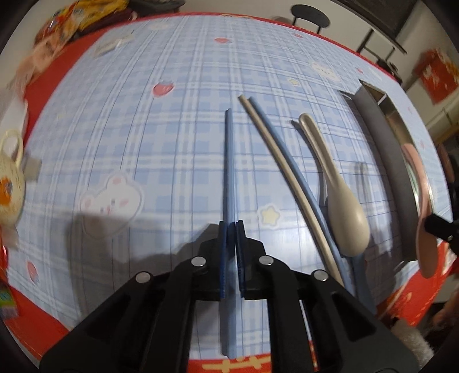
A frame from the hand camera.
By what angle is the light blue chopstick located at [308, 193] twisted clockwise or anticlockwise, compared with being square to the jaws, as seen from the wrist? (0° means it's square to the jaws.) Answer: anticlockwise by 28 deg
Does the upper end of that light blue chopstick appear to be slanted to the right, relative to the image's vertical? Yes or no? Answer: no
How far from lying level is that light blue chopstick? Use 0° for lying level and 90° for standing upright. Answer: 1 deg
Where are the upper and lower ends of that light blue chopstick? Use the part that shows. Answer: [249, 97] and [350, 295]
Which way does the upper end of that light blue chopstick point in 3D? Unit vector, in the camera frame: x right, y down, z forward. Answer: [-0.40, -0.87, 0.27]
